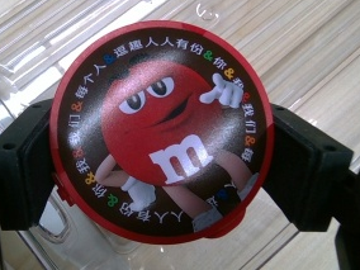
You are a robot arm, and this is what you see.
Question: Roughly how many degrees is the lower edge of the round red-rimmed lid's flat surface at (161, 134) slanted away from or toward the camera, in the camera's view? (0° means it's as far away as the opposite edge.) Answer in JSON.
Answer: {"direction": "toward", "degrees": 4}

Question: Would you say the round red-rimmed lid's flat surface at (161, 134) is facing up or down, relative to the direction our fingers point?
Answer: up

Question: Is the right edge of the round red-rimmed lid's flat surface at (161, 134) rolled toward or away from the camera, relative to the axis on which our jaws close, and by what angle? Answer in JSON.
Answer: {"direction": "none", "degrees": 0}

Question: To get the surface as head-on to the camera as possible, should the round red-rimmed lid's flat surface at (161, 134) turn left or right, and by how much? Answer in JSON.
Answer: {"turn": "left", "degrees": 6}

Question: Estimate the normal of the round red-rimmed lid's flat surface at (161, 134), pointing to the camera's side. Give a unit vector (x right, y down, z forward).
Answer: (0.16, -0.07, -0.98)

